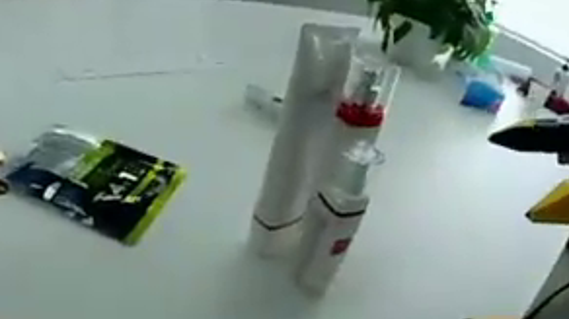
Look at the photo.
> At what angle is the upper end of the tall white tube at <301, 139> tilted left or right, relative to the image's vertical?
17° right.
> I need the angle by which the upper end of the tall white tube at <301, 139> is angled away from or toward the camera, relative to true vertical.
1° away.
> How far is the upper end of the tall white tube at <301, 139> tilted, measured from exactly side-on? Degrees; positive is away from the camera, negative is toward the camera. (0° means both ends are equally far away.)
-28
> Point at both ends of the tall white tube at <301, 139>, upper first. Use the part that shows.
<334, 22> and <264, 256>
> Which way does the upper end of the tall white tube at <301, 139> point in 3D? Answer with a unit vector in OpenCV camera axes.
(0.24, -0.84, -0.48)
